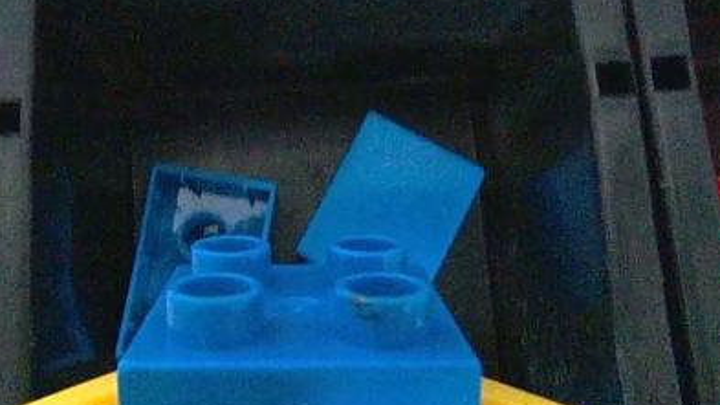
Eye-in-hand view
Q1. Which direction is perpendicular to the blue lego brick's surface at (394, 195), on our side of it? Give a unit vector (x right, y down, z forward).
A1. x=0.08, y=-0.12, z=-0.99

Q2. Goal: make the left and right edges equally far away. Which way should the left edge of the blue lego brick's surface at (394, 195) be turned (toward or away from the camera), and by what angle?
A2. turn it away from the camera by 7°

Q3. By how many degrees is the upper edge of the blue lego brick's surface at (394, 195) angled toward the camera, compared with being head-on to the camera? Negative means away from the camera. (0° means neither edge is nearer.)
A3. -7

